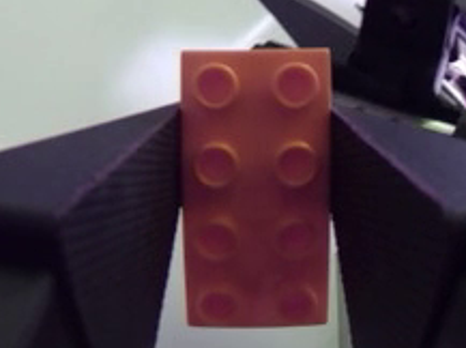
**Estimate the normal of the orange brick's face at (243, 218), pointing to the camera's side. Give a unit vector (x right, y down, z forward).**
[-0.09, 0.32, -0.94]

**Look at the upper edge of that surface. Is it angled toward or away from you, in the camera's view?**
Toward.

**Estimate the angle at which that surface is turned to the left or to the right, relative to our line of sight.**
Left by 4 degrees.

